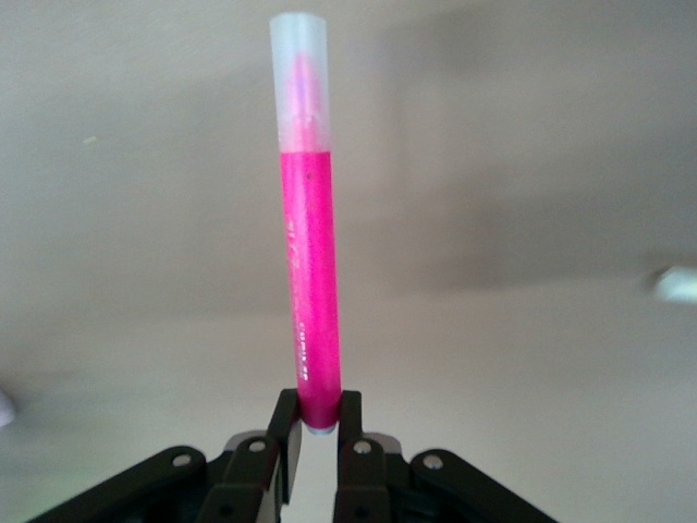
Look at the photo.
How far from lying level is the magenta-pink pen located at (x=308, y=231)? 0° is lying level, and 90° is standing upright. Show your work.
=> Ends: upper (x=293, y=13); lower (x=323, y=433)
Axis, lower to upper (right, down, forward): (-0.05, -0.96, -0.28)
Up: (-0.14, 0.52, -0.85)
Result: 15 degrees
